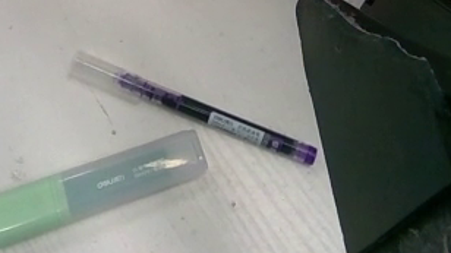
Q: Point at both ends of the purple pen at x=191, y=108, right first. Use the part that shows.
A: x=317, y=157 and x=72, y=62
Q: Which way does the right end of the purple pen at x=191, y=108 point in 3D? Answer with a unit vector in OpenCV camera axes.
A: (0.94, 0.34, -0.07)
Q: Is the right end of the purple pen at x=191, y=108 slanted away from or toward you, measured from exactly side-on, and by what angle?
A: toward me by 8°
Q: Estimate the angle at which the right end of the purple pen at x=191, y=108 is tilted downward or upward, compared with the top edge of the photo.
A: downward by 21°
